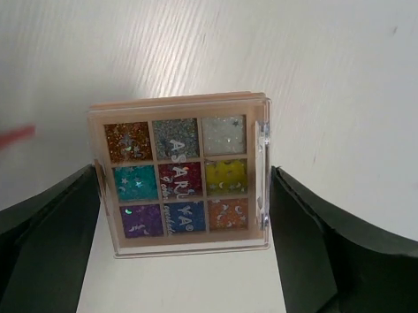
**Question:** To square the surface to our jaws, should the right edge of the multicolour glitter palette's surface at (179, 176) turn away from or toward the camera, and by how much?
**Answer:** Turn it 2° toward the camera.

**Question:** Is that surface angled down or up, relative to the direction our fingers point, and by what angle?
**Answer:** 32° up.

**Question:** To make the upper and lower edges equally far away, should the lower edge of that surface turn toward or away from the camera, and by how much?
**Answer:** Turn it 25° toward the camera.

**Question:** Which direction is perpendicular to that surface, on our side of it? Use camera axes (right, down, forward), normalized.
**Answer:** [0.06, 0.37, -0.93]

